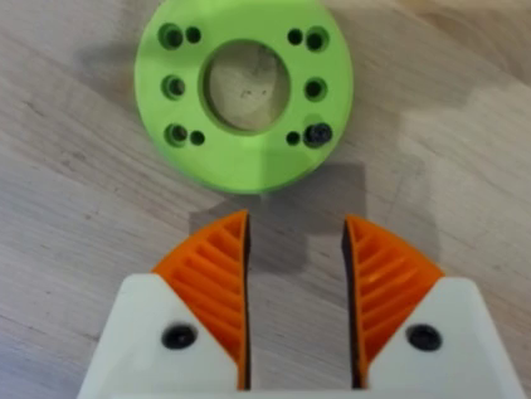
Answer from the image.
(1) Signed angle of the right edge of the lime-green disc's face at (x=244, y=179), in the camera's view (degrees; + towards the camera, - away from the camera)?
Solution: 2
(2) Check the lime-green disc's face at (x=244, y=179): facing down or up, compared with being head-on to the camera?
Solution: Down
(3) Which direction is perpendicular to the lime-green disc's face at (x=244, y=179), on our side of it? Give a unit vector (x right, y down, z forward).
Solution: (0.00, 0.28, -0.96)
